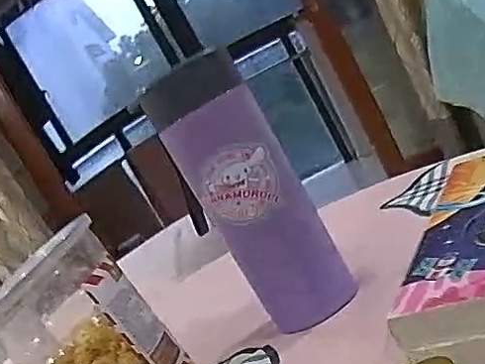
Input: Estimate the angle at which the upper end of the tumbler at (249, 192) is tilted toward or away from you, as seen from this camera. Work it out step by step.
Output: Ends: upper (173, 67); lower (327, 319)
Axis, lower to upper (right, down, forward): x=-0.52, y=-0.85, z=-0.08
Result: toward by 6°
